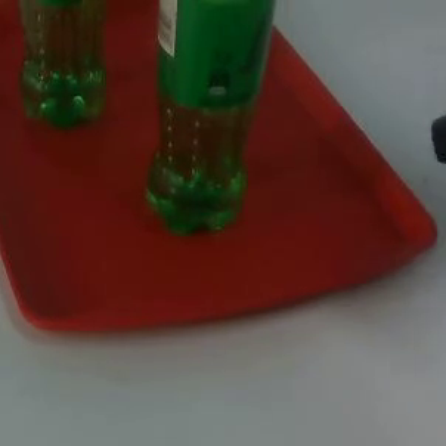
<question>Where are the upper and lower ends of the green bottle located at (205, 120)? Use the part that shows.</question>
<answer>(219, 0) and (191, 232)</answer>
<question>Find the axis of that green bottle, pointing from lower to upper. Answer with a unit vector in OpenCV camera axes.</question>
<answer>x=0.09, y=-0.67, z=-0.74</answer>
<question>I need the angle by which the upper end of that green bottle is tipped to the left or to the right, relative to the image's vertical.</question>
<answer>7° right</answer>
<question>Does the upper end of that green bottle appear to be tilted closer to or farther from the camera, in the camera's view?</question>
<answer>closer</answer>
